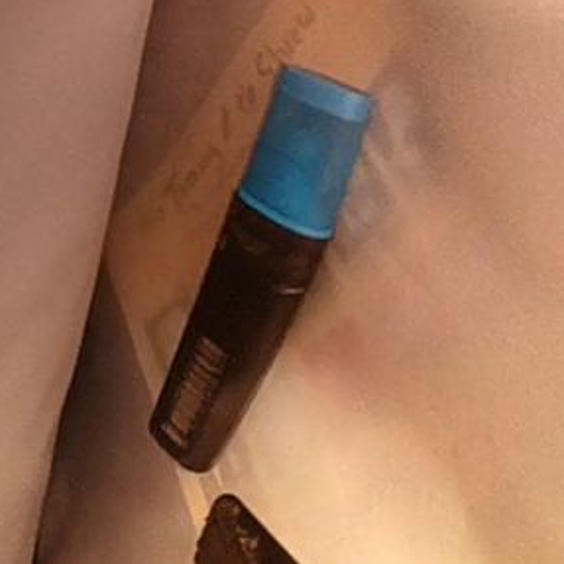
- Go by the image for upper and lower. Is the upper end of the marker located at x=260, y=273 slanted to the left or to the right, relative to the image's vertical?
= Right.
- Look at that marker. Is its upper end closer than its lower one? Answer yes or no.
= Yes.
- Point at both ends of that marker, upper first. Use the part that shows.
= x=329, y=78 and x=176, y=463
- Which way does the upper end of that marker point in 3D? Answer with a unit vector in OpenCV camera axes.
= (0.36, -0.88, -0.31)
